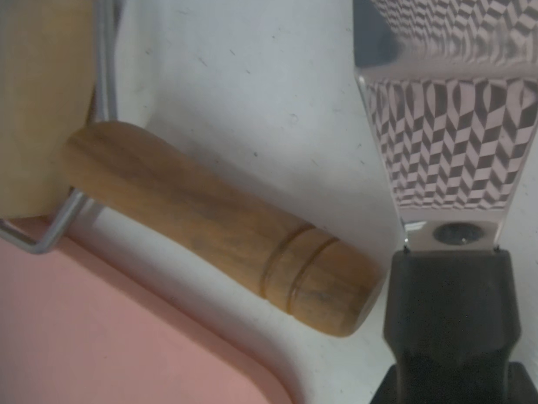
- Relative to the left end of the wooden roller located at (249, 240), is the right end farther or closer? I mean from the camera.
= closer
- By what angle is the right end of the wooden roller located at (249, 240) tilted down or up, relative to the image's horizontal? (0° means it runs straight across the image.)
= down by 31 degrees
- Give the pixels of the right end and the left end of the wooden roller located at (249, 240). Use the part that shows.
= (367, 312) and (72, 134)
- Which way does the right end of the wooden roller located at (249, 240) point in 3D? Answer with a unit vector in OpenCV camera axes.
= x=0.74, y=0.47, z=-0.47
